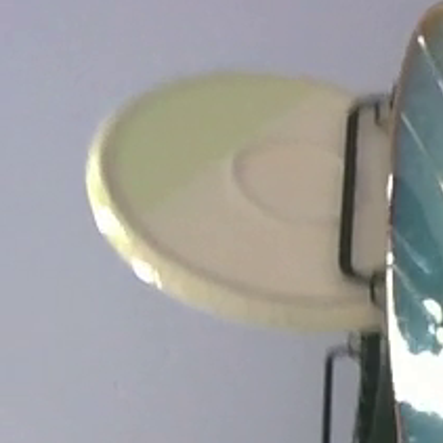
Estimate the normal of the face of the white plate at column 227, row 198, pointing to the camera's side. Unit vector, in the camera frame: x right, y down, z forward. (-0.02, -0.69, -0.72)
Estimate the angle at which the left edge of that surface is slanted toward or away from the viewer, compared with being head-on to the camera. Away by 1°
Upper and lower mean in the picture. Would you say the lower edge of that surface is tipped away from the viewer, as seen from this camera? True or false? False
